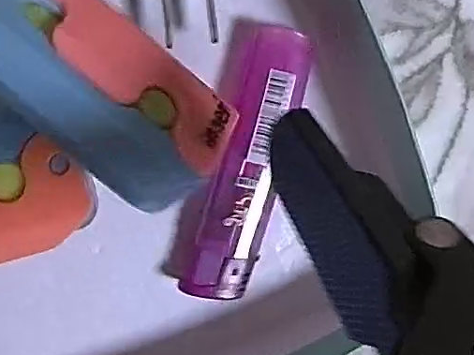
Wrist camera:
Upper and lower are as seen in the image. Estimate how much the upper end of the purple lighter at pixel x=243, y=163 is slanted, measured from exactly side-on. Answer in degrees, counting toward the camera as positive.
7

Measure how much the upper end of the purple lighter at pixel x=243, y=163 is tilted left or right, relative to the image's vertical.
right by 15°

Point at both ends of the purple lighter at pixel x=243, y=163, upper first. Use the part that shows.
x=276, y=24 and x=201, y=299

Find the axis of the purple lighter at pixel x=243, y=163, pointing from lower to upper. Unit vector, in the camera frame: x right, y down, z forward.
[0.24, -0.96, -0.14]

